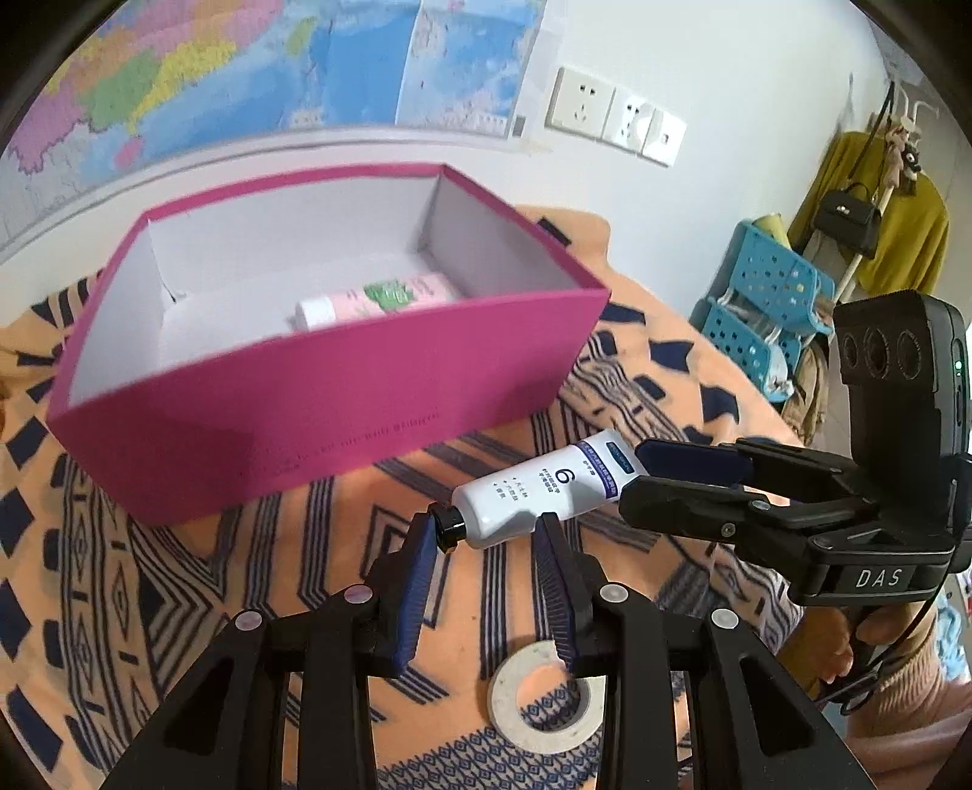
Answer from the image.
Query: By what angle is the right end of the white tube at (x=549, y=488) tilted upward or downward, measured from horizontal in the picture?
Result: 23° upward
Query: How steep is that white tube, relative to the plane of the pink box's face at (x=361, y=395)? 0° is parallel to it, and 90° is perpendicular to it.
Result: 1°
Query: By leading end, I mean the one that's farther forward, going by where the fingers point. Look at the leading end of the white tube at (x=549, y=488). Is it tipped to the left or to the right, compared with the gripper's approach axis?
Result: to the right
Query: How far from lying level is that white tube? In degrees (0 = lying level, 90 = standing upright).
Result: 3°
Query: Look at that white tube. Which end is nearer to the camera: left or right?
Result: the left end
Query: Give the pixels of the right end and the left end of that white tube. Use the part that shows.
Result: (x=637, y=449) and (x=459, y=524)
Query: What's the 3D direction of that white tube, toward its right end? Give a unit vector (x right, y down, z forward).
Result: [0.84, -0.19, 0.50]
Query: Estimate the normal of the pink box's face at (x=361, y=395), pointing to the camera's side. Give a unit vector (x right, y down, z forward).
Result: [0.47, 0.72, -0.51]
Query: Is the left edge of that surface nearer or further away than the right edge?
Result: nearer
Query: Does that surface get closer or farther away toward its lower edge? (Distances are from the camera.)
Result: farther away
